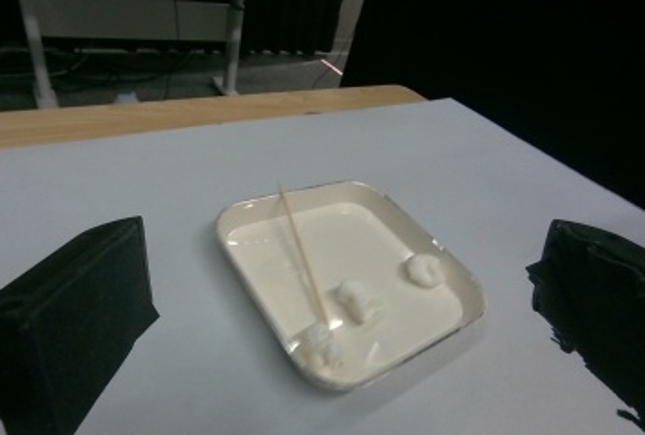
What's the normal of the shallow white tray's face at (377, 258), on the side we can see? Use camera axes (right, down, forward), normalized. [0.24, -0.75, -0.62]
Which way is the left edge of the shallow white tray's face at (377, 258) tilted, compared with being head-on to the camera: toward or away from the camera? toward
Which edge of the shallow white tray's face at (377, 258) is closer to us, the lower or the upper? lower
